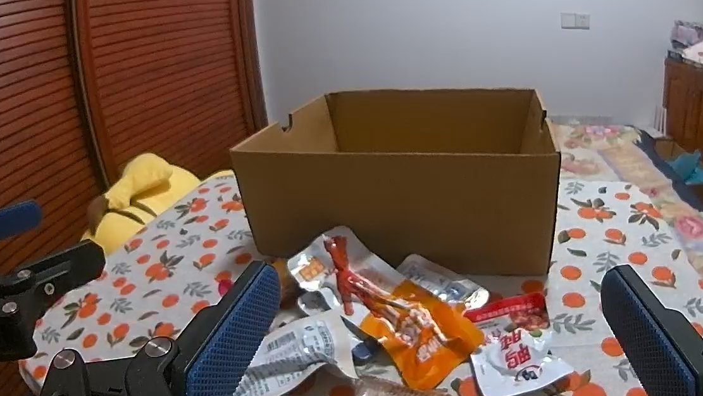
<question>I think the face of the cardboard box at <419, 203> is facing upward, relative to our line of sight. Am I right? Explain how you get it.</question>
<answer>Normal (right, down, forward): [-0.33, 0.50, -0.80]
Result: no</answer>
